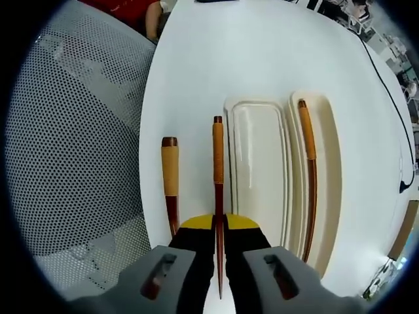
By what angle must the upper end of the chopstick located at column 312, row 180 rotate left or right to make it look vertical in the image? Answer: turn it right by 1 deg
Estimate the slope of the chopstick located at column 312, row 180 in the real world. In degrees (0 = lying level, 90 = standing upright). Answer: 0 deg
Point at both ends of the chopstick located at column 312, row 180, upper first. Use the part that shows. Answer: column 299, row 99 and column 303, row 261
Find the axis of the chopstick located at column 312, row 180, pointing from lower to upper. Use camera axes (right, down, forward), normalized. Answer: [-0.09, -0.99, 0.07]
